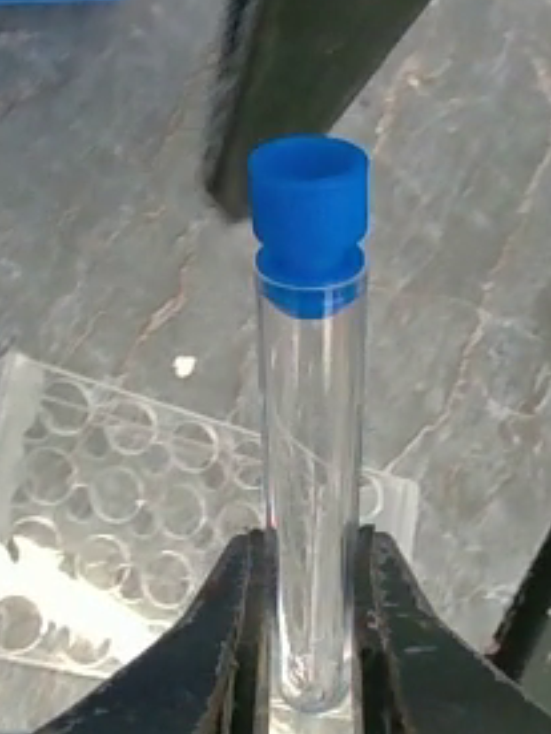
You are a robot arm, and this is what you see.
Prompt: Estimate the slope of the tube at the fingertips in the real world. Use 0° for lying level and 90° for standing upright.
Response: 40 degrees.

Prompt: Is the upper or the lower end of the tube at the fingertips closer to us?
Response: The upper end.

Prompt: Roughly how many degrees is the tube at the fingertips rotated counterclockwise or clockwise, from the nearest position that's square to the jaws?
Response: 1 degree clockwise.

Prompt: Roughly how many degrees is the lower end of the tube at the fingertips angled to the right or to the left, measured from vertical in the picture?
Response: 0 degrees.

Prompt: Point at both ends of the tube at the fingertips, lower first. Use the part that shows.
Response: <314, 711> and <314, 136>

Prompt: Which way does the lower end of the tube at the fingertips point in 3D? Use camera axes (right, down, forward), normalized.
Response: (0.02, 0.84, 0.54)

